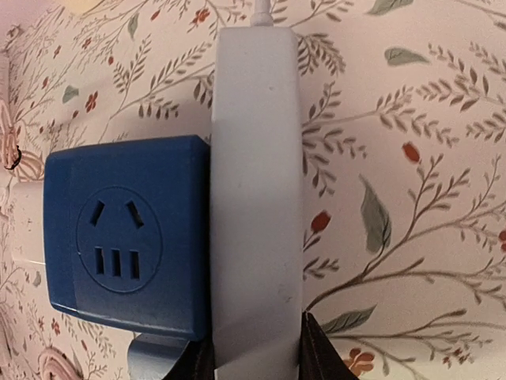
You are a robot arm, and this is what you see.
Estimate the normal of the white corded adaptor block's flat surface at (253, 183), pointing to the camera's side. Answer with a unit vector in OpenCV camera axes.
x=-0.03, y=-0.11, z=-0.99
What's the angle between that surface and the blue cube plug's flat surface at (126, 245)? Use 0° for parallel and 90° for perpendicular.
5°
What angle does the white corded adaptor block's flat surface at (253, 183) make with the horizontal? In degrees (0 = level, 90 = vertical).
18°
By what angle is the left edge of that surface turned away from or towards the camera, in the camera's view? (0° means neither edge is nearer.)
2° away
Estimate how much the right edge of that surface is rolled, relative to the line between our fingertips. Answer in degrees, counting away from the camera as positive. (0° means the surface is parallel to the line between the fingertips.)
-1
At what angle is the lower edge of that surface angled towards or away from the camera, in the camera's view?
8° towards
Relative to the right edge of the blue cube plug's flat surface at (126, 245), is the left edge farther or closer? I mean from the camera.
farther
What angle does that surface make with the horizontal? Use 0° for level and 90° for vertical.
14°
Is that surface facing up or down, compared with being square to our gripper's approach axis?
up
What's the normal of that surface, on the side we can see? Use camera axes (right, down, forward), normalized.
x=-0.11, y=-0.09, z=-0.99
